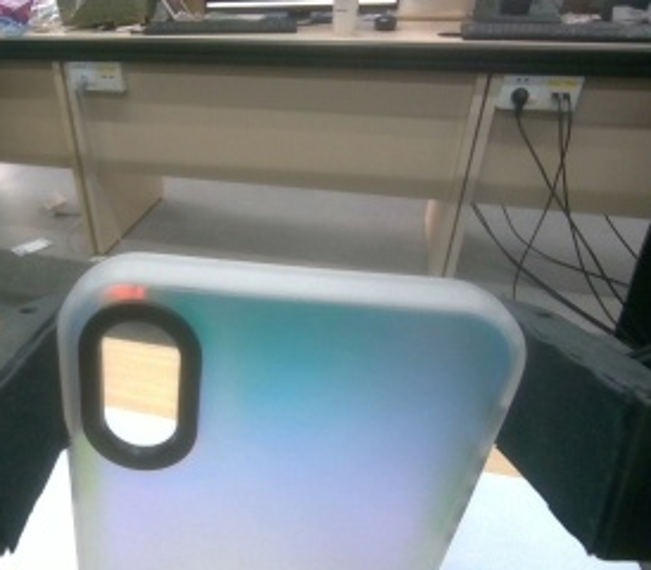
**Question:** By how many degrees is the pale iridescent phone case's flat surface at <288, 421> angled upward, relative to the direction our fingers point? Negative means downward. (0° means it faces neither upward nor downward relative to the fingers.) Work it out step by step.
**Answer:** Normal (right, down, forward): [0.15, 0.40, -0.91]
Fingers: [-0.18, -0.31, 0.94]
Result: -6

